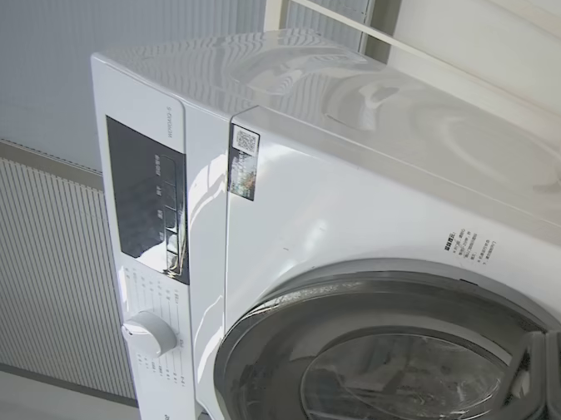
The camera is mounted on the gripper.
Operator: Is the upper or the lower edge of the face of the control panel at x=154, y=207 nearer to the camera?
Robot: The upper edge
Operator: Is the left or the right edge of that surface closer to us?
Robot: The right edge
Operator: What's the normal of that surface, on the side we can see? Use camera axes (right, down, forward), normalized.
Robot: (-0.56, 0.29, -0.78)
